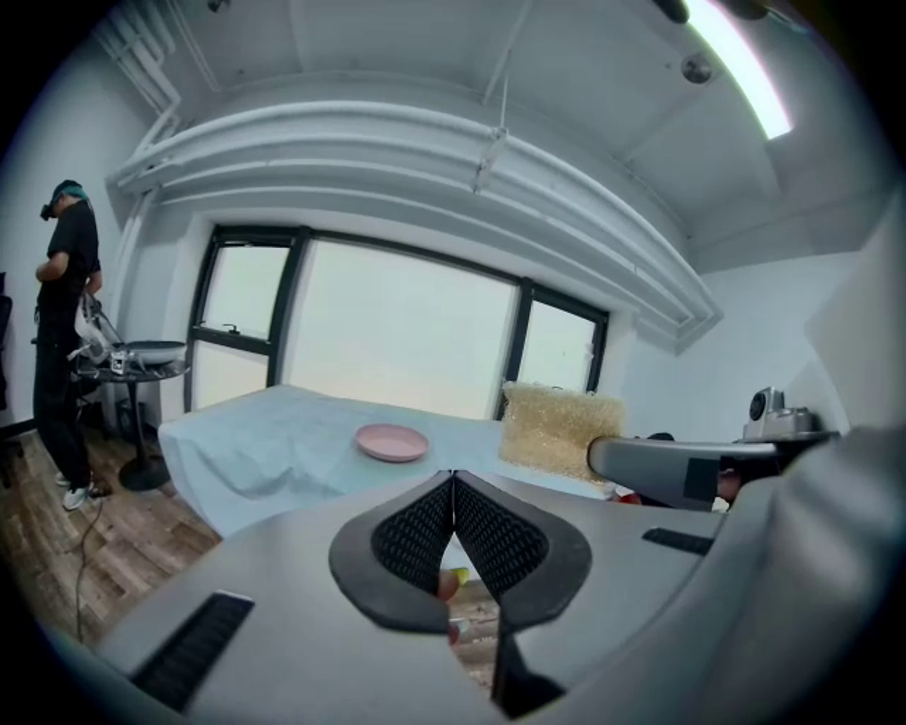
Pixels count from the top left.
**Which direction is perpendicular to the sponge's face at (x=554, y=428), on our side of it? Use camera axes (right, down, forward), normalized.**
(-0.47, -0.01, -0.88)

